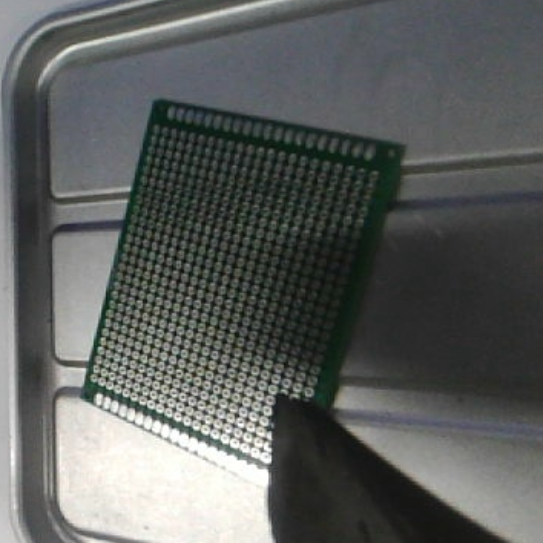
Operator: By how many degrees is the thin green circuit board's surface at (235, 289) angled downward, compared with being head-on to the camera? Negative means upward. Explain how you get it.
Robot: Normal (right, down, forward): (-0.35, -0.01, -0.94)
Result: 1
